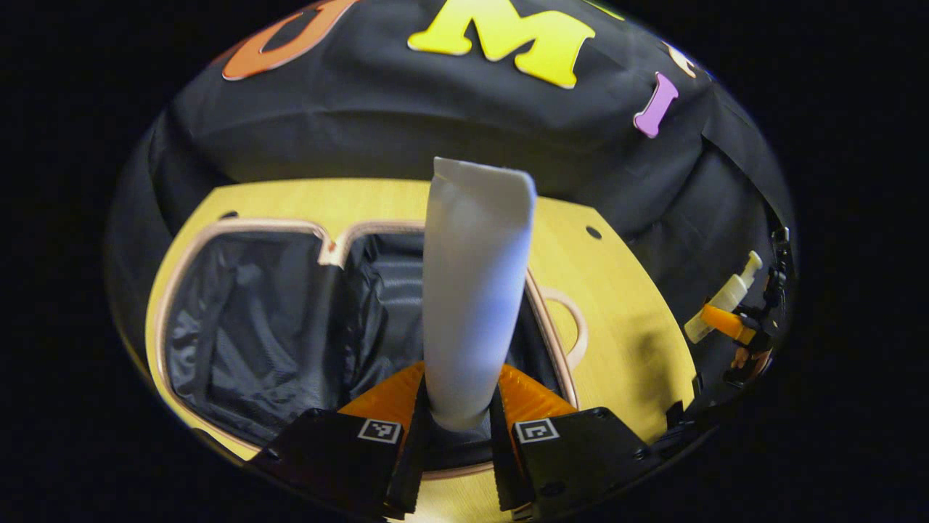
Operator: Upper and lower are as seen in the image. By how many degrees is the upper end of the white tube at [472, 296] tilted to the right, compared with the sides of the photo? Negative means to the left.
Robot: 6
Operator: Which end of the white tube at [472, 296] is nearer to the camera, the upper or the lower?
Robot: upper
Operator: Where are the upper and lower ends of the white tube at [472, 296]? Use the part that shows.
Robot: [485, 159] and [455, 431]
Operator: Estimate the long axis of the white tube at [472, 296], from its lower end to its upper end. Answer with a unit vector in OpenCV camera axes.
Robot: (0.07, -0.95, -0.32)
